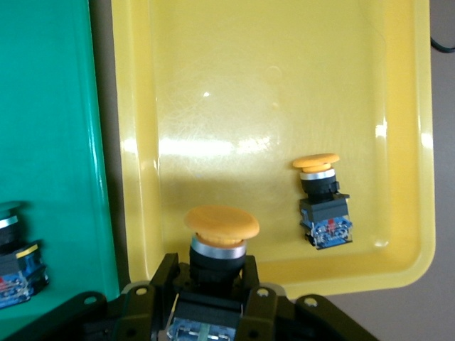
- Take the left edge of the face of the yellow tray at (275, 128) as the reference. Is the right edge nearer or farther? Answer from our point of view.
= farther
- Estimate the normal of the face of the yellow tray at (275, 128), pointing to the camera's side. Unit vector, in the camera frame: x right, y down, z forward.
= (0.10, 0.02, -0.99)
